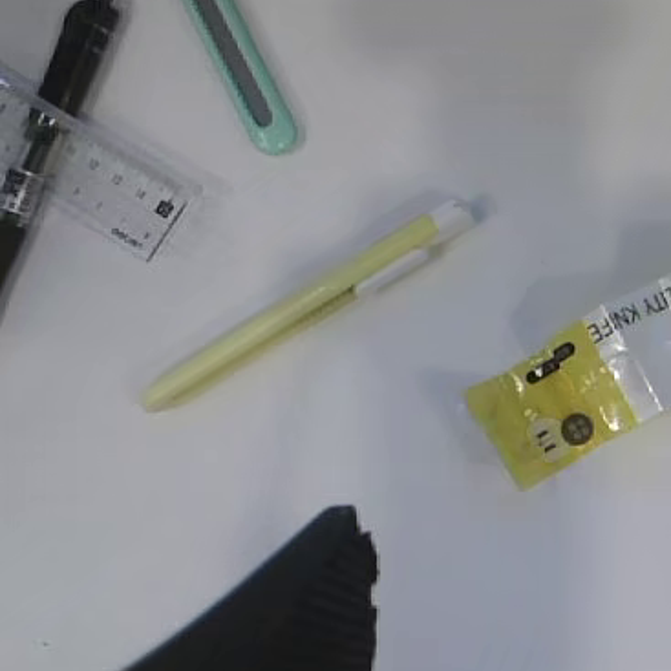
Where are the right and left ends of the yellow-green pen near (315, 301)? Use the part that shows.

(472, 208) and (141, 404)

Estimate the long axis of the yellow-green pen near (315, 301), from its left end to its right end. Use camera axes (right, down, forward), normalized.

(0.83, -0.52, -0.23)

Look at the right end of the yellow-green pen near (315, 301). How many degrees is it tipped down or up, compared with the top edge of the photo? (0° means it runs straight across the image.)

up by 31°

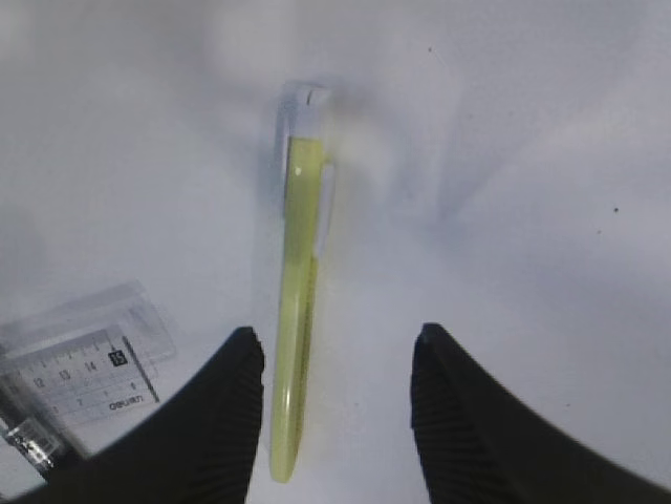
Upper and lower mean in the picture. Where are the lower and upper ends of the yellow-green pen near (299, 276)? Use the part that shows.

(282, 481) and (314, 85)

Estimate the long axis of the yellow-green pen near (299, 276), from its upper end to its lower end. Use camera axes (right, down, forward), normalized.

(-0.10, 0.91, 0.40)

